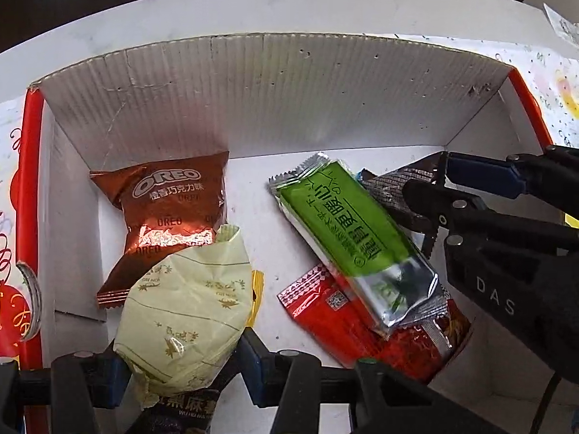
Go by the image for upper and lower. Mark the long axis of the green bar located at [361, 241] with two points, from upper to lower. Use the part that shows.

[290, 157] and [425, 330]

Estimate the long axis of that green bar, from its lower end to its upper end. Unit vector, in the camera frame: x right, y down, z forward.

x=-0.55, y=-0.71, z=0.45

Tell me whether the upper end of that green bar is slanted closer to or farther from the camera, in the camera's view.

Farther from the camera

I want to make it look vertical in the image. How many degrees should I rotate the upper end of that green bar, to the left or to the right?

Turn it 38° to the right

